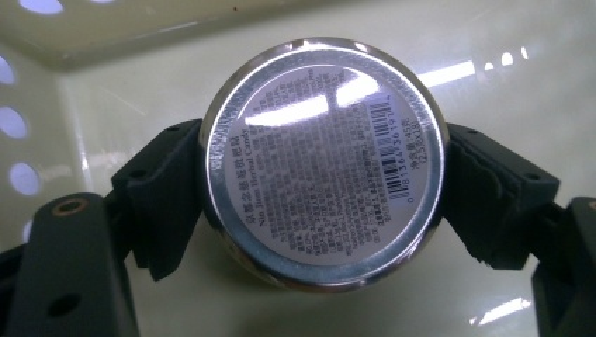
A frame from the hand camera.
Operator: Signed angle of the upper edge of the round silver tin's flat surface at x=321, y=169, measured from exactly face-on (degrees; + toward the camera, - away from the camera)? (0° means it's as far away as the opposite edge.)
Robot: -1
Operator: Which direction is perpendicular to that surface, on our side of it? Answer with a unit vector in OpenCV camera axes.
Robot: x=0.06, y=-0.02, z=-1.00
